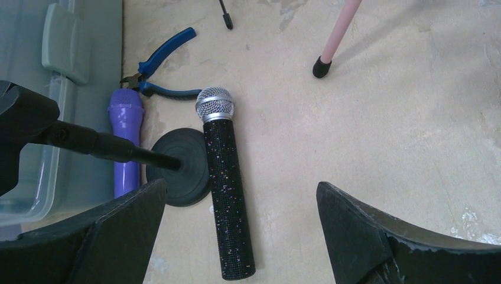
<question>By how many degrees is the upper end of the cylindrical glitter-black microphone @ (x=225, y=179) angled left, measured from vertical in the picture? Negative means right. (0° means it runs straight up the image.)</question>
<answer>8</answer>
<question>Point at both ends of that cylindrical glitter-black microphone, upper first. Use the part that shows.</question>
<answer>(x=213, y=87) and (x=239, y=279)</answer>
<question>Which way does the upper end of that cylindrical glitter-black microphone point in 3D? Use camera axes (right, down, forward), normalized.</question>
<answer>(-0.16, -0.96, 0.23)</answer>
